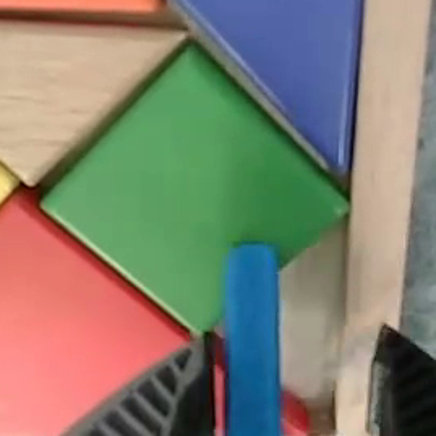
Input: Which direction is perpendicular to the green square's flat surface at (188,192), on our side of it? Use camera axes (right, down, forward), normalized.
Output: (-0.02, 0.35, -0.94)
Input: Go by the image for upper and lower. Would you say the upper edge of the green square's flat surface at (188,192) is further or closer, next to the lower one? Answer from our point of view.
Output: closer
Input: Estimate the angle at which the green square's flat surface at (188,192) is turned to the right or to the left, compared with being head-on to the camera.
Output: 4 degrees left
